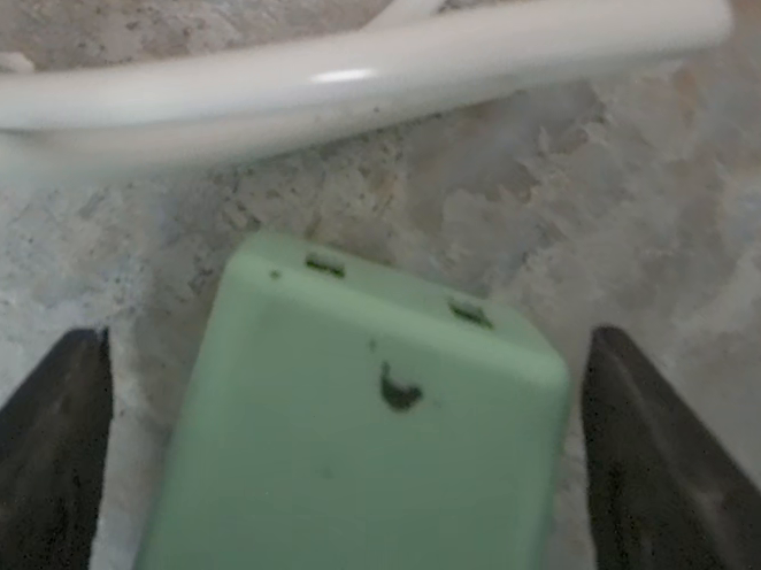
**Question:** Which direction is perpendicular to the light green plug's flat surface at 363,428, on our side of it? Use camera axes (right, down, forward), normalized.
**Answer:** [0.05, 0.19, -0.98]

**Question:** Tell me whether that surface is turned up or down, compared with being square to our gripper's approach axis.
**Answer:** Up.

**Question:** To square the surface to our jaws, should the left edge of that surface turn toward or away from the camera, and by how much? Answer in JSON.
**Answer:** {"turn": "toward", "degrees": 2}

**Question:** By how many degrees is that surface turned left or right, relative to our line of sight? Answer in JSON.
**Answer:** {"direction": "right", "degrees": 2}

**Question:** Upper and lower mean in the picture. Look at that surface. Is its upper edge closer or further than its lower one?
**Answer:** Closer.

